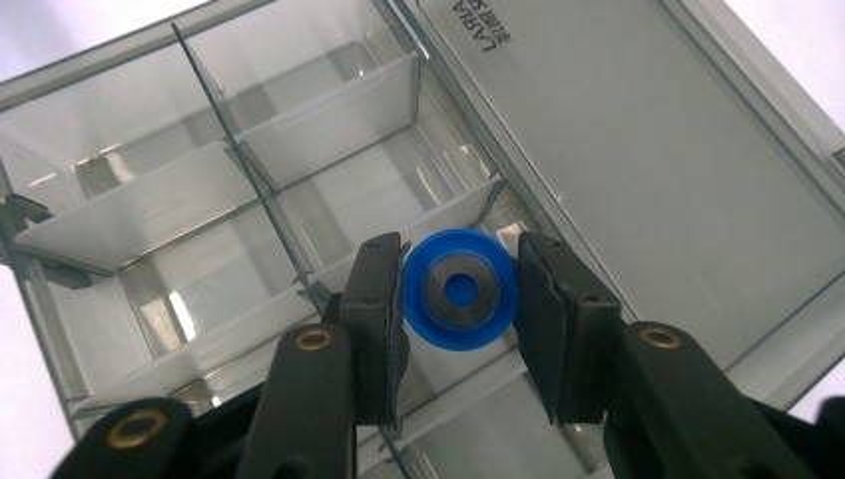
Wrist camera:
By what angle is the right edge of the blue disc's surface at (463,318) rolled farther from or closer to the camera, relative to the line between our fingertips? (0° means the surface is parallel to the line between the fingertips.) closer by 2 degrees
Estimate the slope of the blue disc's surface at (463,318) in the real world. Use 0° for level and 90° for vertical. 20 degrees
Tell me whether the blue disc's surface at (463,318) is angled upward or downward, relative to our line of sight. down
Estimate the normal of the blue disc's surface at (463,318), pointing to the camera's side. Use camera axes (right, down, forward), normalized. (-0.03, 0.08, -1.00)
